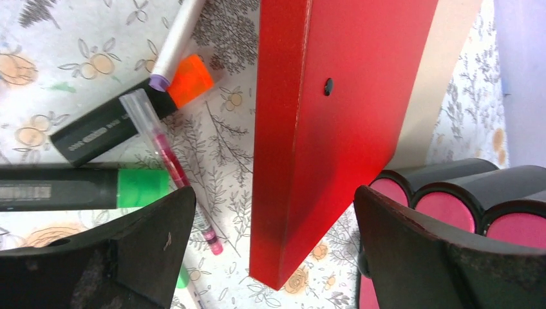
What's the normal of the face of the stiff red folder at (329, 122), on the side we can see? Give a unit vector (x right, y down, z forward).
(0.82, 0.28, -0.50)
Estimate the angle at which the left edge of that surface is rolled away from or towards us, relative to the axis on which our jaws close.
56° towards us
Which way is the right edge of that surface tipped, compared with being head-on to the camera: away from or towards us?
away from us
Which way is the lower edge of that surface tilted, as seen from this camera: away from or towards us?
away from us
